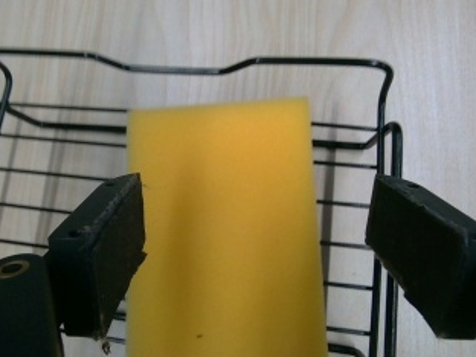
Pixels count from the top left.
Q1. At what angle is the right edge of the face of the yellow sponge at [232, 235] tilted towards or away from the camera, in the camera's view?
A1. Towards by 5 deg.

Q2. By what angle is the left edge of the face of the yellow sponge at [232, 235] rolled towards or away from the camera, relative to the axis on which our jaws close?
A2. Away by 6 deg.

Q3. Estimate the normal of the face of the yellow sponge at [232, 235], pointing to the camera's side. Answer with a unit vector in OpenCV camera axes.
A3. (-0.07, -0.13, -0.99)

